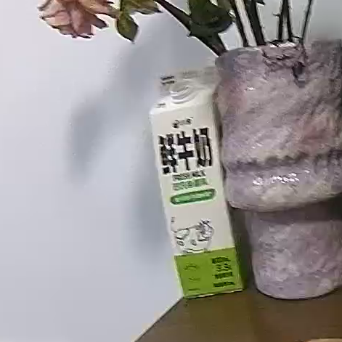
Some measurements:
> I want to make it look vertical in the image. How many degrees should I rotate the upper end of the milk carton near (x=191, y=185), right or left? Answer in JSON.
{"turn": "right", "degrees": 10}
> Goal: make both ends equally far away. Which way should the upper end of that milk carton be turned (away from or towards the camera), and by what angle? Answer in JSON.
{"turn": "away", "degrees": 7}
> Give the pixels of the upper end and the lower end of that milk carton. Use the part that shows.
(x=177, y=72) and (x=214, y=296)
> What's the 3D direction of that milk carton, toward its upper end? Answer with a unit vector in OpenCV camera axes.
x=-0.20, y=-0.98, z=-0.09
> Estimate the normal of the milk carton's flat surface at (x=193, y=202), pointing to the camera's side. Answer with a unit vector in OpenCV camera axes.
x=-0.34, y=0.16, z=-0.93
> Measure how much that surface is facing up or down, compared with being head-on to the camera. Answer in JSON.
{"direction": "down", "degrees": 13}
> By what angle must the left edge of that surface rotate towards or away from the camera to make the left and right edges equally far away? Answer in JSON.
{"turn": "towards", "degrees": 17}
